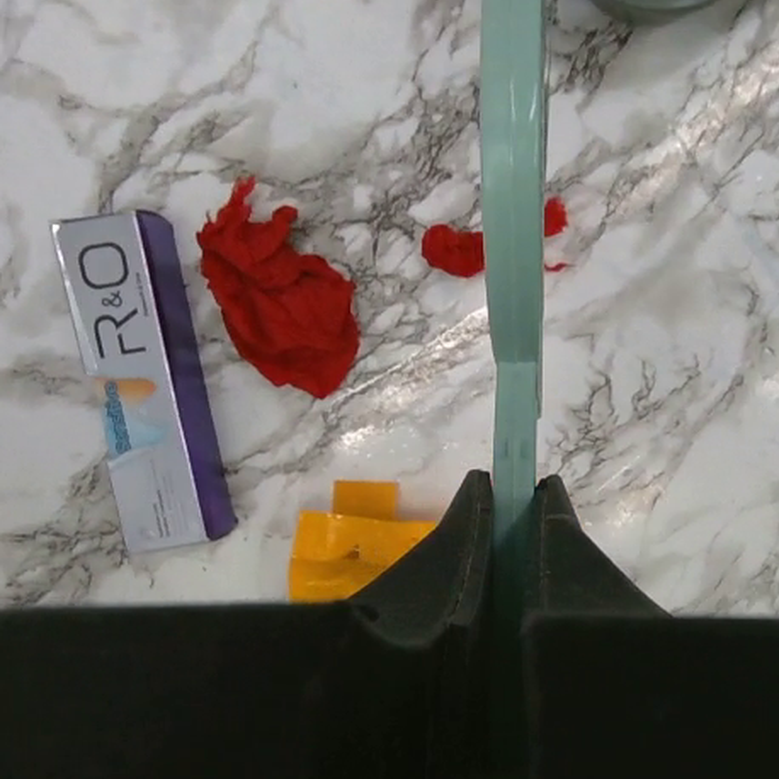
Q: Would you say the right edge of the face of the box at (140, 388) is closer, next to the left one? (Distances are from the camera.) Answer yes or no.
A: Yes.
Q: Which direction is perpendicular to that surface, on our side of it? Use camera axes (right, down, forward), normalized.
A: [-0.22, 0.09, -0.97]
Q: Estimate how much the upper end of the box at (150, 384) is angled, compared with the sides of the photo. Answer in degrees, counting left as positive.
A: 11
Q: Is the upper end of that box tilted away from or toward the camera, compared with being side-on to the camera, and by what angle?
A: 0 degrees.
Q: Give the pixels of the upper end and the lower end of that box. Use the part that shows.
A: (116, 212) and (183, 546)
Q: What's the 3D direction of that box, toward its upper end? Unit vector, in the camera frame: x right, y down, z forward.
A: [-0.16, -0.99, -0.05]
